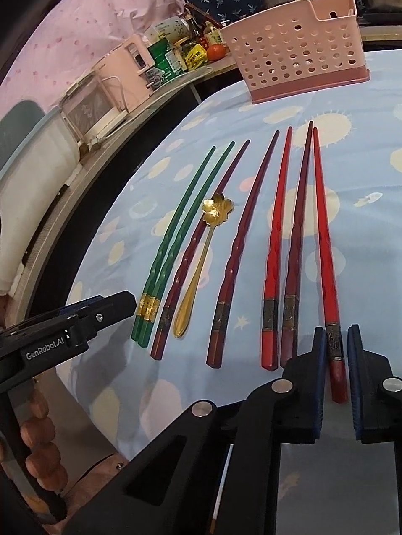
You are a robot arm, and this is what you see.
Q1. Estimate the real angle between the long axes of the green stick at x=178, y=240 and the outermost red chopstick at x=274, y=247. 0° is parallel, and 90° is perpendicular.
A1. 10°

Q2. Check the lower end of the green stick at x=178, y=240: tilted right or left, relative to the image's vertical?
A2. left

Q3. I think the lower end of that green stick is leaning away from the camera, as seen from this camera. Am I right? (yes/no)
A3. no

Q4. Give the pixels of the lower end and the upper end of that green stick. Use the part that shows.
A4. x=141, y=346 and x=234, y=142

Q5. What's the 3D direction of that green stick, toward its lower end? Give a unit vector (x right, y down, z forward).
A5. (-0.33, 0.86, -0.38)

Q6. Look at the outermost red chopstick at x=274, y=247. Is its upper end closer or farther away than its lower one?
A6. farther away

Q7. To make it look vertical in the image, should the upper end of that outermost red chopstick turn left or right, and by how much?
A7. turn it left by 5°

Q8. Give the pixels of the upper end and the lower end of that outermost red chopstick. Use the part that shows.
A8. x=290, y=126 and x=268, y=370

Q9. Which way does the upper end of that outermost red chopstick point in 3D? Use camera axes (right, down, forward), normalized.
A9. (0.21, -0.85, 0.49)

